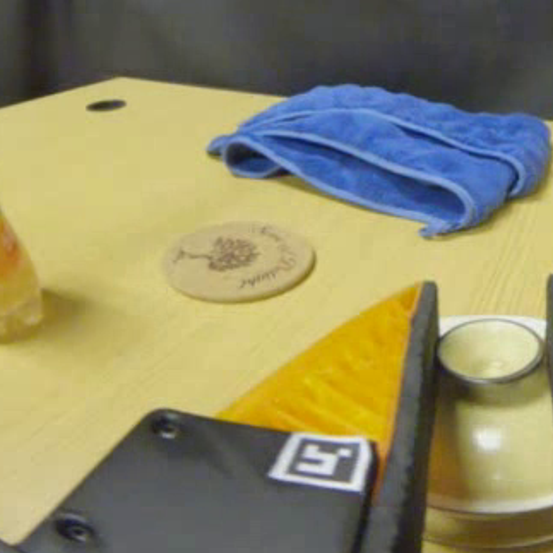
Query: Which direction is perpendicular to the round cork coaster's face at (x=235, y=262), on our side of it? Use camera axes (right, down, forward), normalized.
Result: x=-0.12, y=-0.82, z=-0.56
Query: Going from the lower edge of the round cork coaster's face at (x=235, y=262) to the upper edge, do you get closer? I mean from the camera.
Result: No
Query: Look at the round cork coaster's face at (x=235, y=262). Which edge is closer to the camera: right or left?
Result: Right
